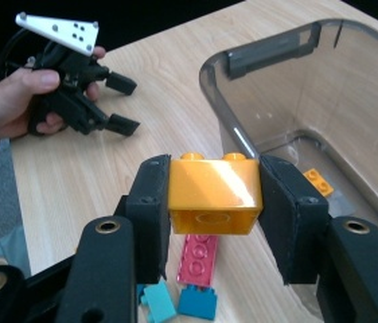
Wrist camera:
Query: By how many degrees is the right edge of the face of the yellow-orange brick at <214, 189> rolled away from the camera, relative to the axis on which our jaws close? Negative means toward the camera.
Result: 0
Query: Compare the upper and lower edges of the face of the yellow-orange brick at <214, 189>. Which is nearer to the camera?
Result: the lower edge
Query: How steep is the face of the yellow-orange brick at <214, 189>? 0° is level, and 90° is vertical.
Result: 9°
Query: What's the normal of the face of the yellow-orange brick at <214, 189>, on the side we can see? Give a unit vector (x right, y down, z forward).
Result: (0.00, -0.48, -0.88)
